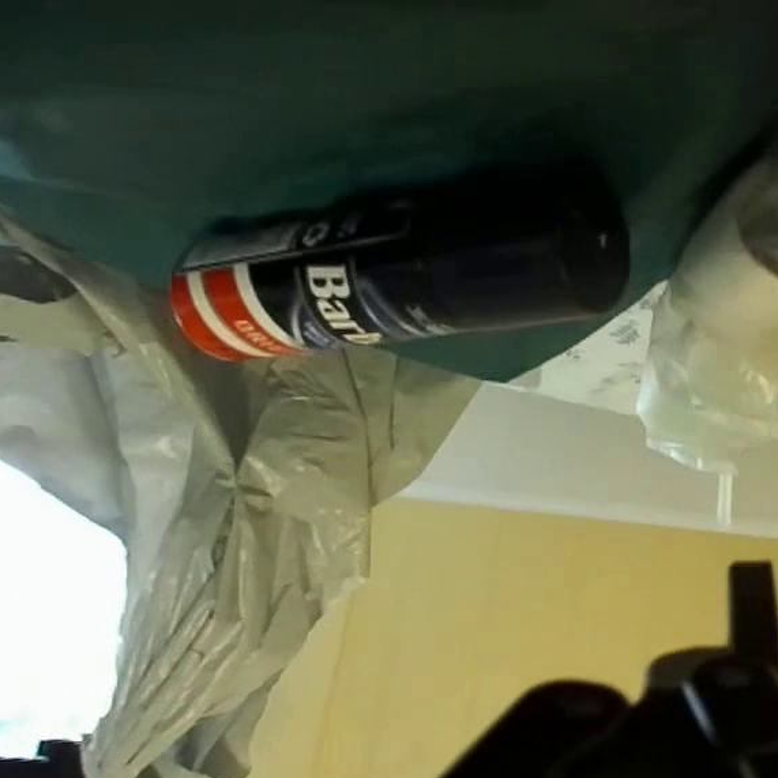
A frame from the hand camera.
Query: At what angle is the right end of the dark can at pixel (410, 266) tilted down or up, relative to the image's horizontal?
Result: Up by 10 degrees
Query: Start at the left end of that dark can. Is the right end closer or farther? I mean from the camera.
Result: Closer
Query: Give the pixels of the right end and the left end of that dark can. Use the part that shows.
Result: (627, 228) and (169, 310)
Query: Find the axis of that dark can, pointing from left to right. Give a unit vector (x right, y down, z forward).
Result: x=0.80, y=-0.13, z=-0.59
